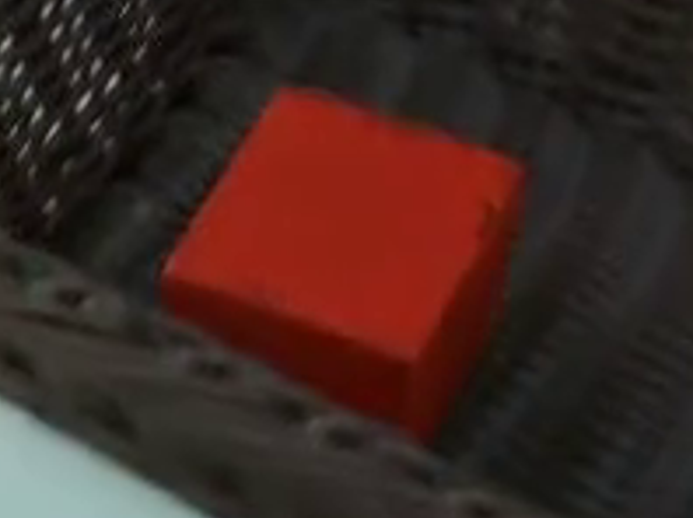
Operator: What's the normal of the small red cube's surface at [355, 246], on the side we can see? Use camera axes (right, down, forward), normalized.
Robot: (0.03, -0.64, -0.76)
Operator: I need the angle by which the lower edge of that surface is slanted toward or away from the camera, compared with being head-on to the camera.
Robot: toward by 40 deg
